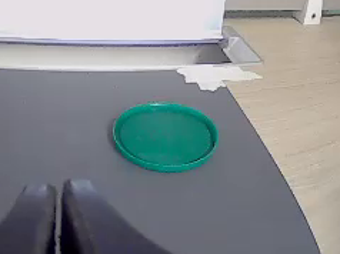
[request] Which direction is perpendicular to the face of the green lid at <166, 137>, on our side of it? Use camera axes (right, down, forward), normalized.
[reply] [0.16, -0.78, -0.61]
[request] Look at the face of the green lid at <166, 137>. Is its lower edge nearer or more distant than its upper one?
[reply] Nearer.
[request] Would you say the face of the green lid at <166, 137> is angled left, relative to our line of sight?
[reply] No.
